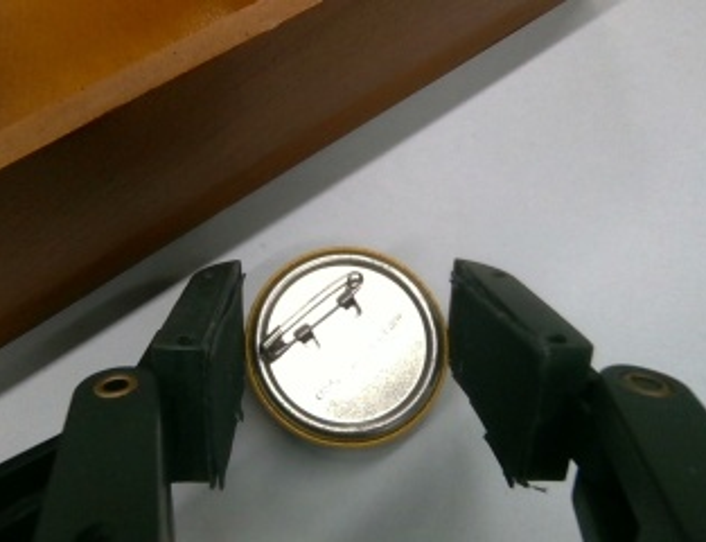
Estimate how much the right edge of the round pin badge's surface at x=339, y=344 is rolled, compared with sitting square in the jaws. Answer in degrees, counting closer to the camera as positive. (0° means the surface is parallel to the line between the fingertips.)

-1

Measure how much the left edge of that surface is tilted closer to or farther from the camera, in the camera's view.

closer to the camera by 5°

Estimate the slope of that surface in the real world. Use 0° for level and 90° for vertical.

5°

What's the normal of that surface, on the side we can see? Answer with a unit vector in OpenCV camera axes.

[0.12, -0.28, -0.95]

